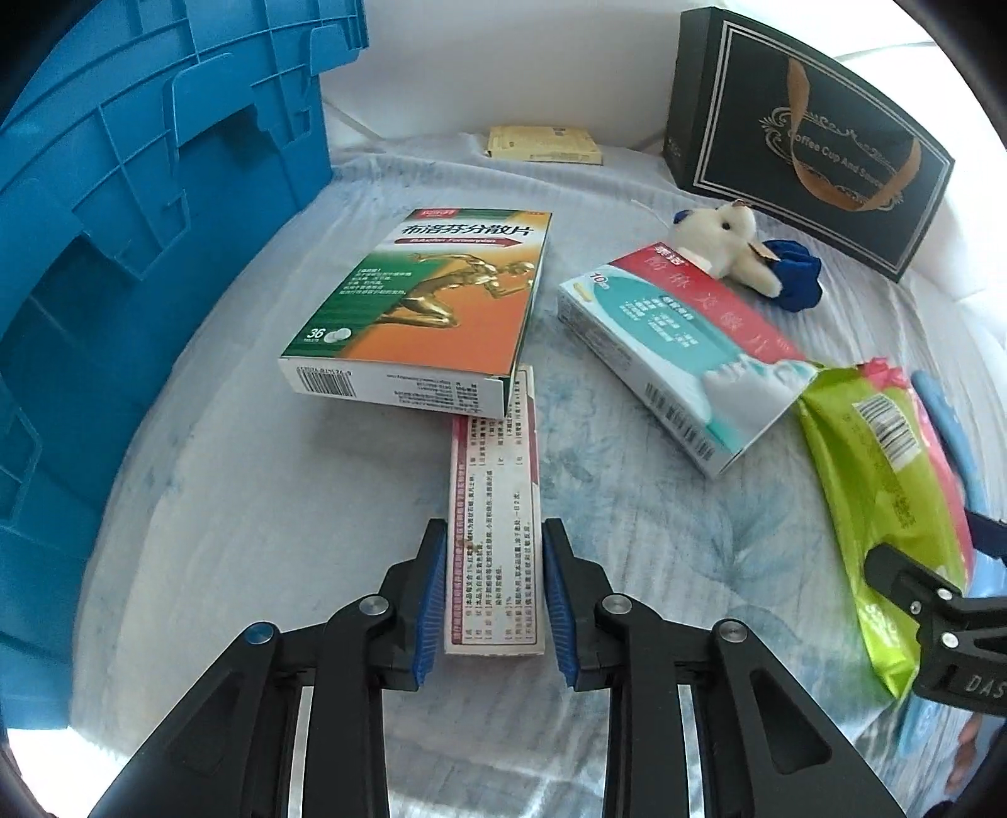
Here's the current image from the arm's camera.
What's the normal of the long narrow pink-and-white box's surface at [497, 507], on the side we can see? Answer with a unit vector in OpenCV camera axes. [-0.01, -0.56, -0.83]
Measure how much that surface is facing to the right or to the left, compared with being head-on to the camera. 1° left
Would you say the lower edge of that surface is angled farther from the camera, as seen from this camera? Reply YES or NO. NO
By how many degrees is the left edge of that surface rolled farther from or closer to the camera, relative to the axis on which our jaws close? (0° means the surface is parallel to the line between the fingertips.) 2° farther
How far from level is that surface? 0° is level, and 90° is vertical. 2°
